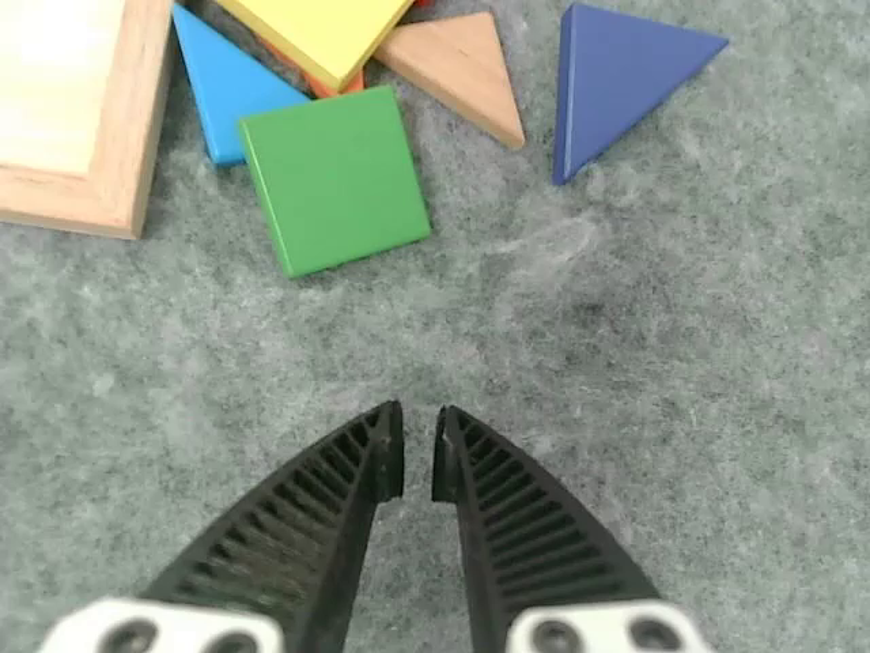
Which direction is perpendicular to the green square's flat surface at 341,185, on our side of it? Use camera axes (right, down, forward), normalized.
x=0.20, y=-0.03, z=-0.98
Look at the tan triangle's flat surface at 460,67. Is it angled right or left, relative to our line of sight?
Right
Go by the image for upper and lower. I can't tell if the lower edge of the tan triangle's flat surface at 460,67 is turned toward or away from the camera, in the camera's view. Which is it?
Toward the camera
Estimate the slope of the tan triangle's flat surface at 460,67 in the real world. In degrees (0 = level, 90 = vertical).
3 degrees
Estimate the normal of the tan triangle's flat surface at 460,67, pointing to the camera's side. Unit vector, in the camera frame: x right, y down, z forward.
x=0.18, y=-0.11, z=-0.98
